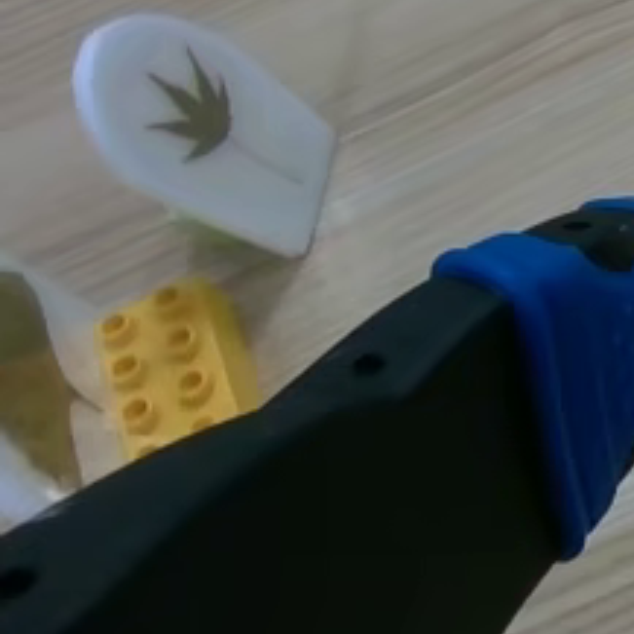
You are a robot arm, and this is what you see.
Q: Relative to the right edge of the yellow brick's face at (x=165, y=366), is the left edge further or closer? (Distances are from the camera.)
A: Further
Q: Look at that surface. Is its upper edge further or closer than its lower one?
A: Further
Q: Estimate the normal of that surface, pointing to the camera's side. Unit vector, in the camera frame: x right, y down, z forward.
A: (-0.43, -0.43, -0.80)
